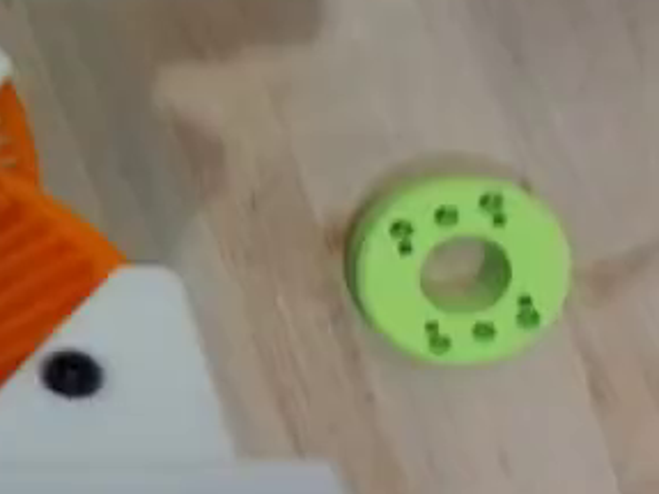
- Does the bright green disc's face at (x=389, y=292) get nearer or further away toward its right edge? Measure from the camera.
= Further away
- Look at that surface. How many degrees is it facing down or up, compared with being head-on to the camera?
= Down by 19 deg
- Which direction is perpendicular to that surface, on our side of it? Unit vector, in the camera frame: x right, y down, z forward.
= (0.31, 0.26, -0.92)
